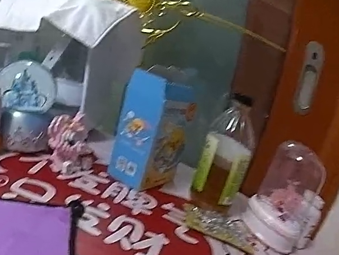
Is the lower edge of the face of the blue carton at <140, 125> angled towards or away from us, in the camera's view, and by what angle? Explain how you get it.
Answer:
Normal (right, down, forward): (-0.46, 0.05, -0.88)
Result: 4 deg away from us
